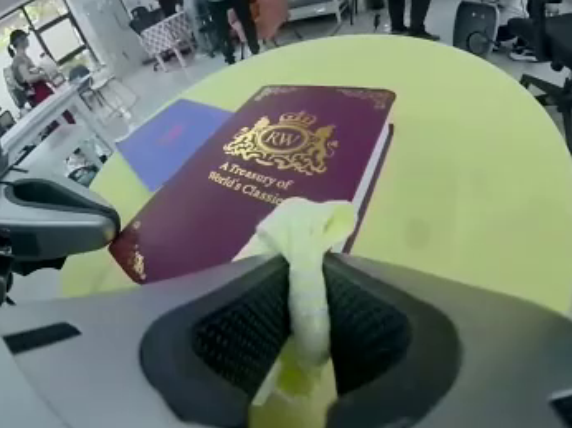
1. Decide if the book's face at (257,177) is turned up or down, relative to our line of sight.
up
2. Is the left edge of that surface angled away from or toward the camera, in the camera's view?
away from the camera
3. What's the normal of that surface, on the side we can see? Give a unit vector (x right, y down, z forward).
[-0.31, -0.52, -0.79]
